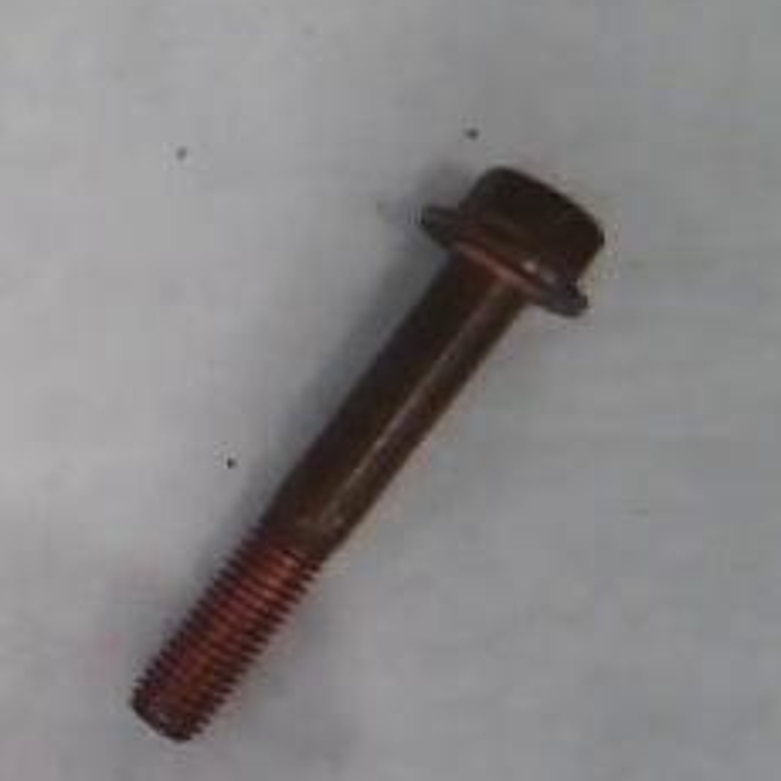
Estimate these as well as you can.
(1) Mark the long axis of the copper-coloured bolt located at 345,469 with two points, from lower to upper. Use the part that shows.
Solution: 157,730 and 550,188
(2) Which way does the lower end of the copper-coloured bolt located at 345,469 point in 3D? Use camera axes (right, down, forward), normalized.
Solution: x=-0.56, y=0.83, z=-0.05
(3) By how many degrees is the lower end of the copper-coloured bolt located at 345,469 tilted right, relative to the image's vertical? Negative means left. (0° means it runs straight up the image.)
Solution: -36
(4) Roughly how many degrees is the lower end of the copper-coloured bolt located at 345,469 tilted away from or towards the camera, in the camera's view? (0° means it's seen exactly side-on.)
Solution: 0 degrees
